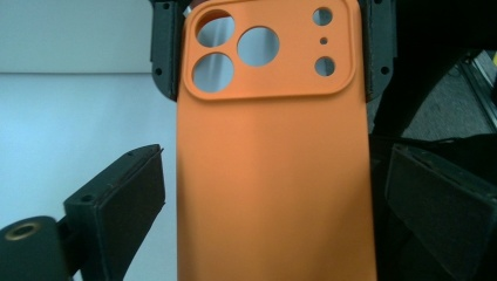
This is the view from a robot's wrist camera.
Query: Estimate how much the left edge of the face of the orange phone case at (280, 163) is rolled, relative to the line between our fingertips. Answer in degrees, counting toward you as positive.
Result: -4
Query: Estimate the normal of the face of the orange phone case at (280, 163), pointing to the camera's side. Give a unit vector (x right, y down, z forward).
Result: [-0.06, -0.12, -0.99]
